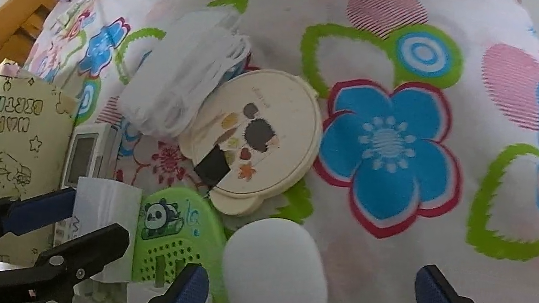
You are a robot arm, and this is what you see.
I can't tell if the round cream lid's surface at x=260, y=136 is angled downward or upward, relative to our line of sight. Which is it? Up.
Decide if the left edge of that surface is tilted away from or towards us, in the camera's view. Away.
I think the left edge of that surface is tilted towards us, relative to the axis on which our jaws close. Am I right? Nope.
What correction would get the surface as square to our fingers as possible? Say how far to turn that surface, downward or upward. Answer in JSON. {"turn": "down", "degrees": 26}
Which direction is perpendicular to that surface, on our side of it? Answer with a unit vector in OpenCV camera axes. x=-0.32, y=-0.33, z=-0.89
